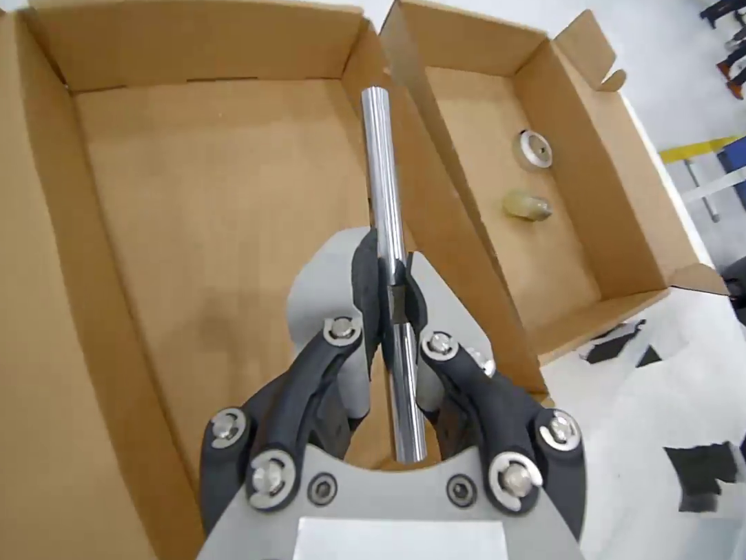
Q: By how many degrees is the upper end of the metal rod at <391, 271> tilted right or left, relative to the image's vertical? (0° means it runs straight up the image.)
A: Left by 6 deg.
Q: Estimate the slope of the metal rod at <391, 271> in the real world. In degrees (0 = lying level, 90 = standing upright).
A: 9 deg.
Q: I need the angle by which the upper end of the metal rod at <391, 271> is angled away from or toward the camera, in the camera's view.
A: Away from the camera by 4 deg.
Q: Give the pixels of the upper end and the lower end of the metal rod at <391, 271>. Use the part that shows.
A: <373, 86> and <411, 463>
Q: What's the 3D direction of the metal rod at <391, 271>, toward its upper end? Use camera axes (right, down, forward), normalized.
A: [-0.10, -0.99, 0.03]
